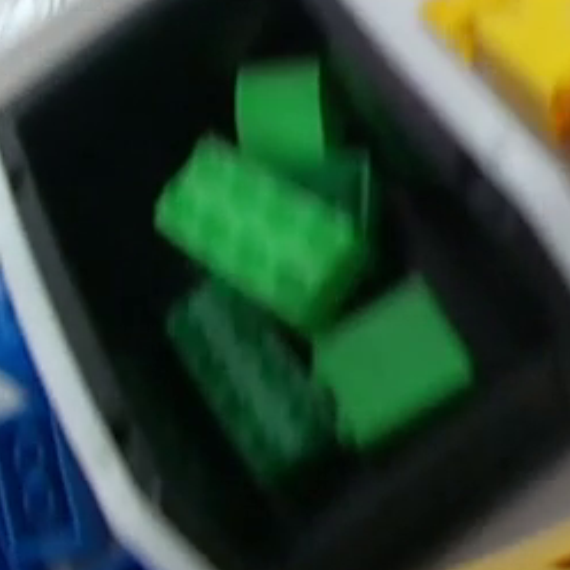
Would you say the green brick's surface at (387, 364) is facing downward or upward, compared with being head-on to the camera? Up
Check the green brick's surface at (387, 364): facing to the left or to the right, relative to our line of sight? Left
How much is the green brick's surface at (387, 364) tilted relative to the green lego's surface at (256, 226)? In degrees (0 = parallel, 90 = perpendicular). 1 deg
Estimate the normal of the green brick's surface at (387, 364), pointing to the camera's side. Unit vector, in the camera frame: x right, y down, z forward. (-0.34, -0.37, -0.86)
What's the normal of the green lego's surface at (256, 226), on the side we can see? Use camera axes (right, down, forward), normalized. (-0.35, -0.36, -0.86)
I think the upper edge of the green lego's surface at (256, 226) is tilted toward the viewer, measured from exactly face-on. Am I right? No
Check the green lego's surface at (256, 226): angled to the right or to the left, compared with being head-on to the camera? Left
